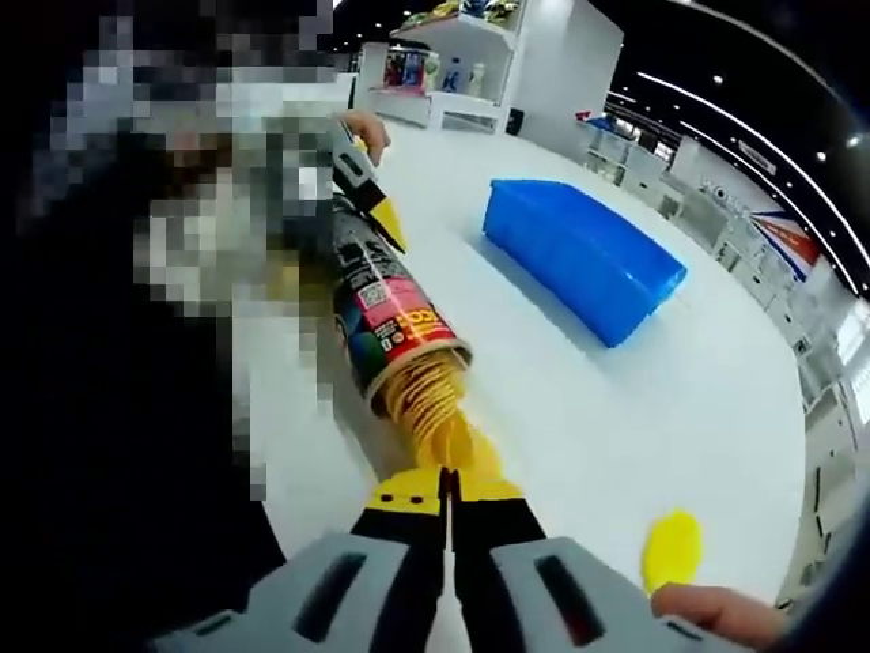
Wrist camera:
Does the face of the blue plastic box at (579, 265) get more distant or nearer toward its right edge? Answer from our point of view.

Nearer.

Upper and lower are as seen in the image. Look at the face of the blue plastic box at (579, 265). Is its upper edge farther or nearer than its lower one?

Nearer.

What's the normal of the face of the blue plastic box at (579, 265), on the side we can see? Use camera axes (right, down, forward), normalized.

[-0.85, 0.37, -0.38]

